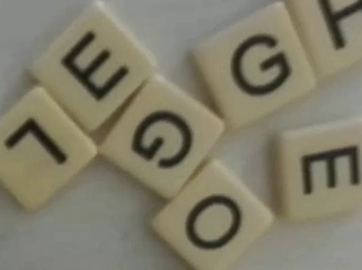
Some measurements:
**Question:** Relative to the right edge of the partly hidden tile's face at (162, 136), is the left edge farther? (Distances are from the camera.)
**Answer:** no

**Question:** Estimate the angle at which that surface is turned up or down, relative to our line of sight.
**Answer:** 5 degrees down

